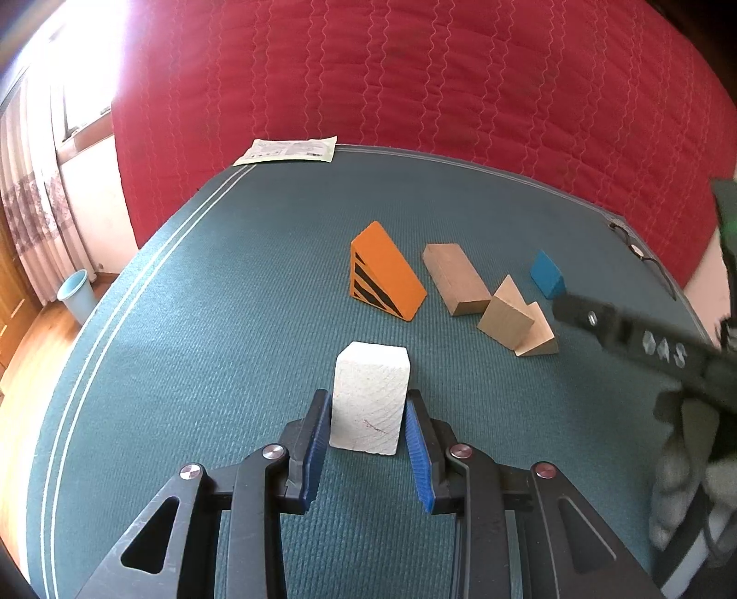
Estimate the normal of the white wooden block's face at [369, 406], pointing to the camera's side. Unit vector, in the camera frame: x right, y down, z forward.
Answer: x=-0.09, y=0.04, z=-1.00
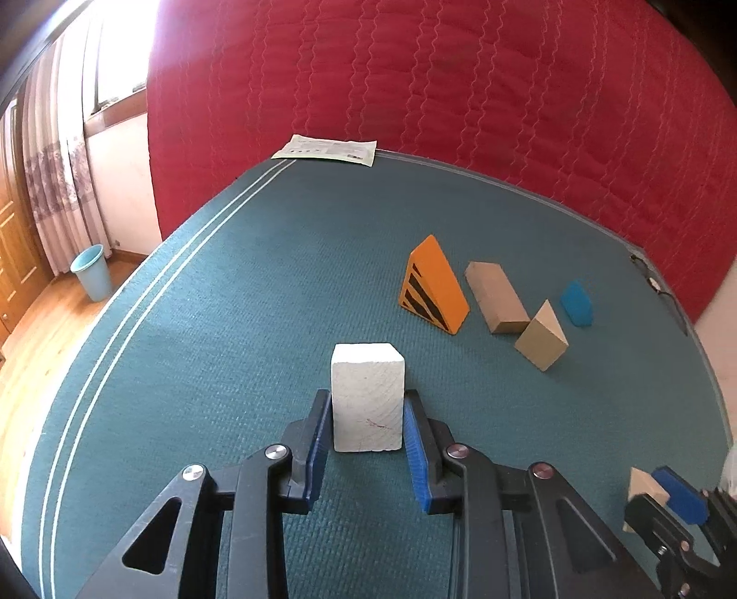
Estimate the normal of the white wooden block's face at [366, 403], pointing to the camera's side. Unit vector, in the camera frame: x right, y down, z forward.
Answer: x=0.06, y=0.00, z=-1.00
